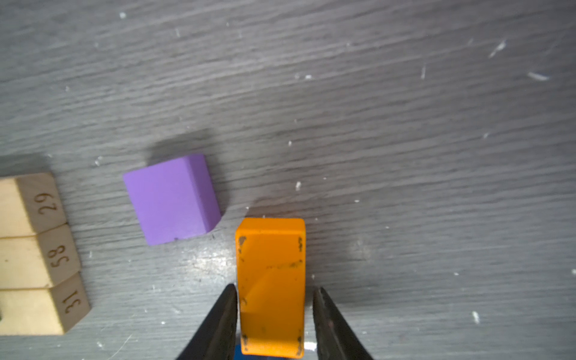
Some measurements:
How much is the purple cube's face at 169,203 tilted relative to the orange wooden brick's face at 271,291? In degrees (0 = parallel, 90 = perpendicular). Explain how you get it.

Normal (right, down, forward): [-0.03, 0.19, -0.98]
Other normal: [0.00, 0.16, -0.99]
Result: 2 degrees

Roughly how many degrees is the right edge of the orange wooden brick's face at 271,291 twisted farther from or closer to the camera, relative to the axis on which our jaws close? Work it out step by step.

Normal (right, down, forward): [0.00, 0.16, -0.99]
Line between the fingertips: [1.00, 0.00, 0.07]
Result: closer by 4 degrees

